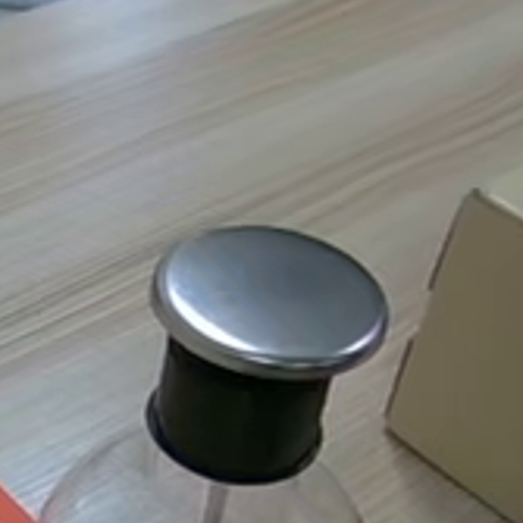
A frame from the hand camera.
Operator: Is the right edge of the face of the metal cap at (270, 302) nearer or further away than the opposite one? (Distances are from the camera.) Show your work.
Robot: Normal (right, down, forward): (0.16, -0.79, -0.59)
Result: further away
